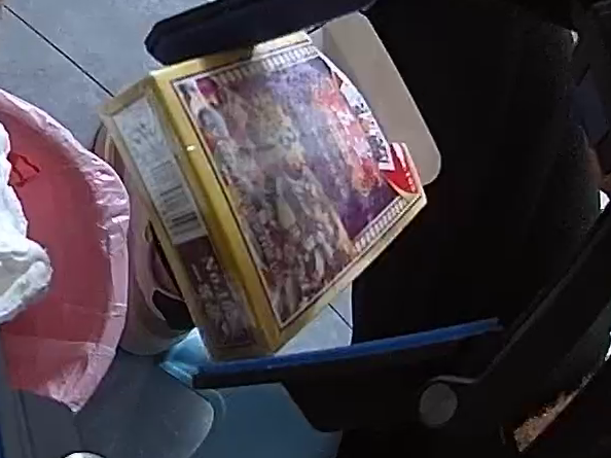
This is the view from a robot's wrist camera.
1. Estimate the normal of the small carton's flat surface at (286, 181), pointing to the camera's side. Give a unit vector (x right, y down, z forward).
(0.76, -0.24, -0.60)
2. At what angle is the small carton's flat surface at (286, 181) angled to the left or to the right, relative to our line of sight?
To the right by 50 degrees
